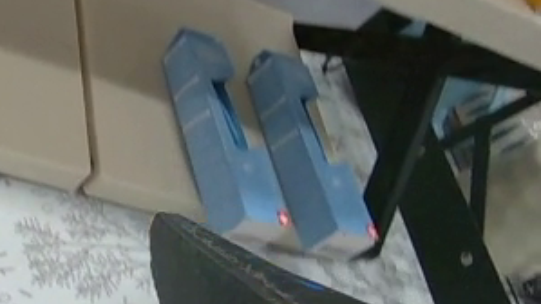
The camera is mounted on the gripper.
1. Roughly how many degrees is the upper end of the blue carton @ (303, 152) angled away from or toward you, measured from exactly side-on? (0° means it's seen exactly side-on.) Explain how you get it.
Ends: upper (261, 52); lower (346, 257)
Axis, lower to upper (right, down, forward): x=-0.28, y=-0.80, z=0.53
Result: away by 32 degrees
